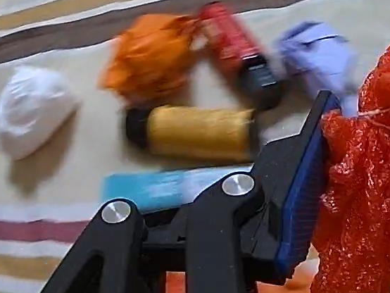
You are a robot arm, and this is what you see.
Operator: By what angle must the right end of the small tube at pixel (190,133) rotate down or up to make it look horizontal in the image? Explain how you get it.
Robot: Ends: right (258,140); left (124,124)
Result: Turn it up by 7°
